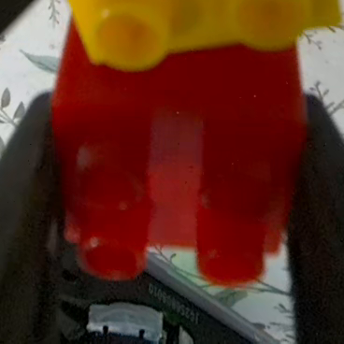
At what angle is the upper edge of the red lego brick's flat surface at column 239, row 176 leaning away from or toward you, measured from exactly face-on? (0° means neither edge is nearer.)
42 deg toward

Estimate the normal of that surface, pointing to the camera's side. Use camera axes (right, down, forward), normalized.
(-0.01, 0.66, -0.75)

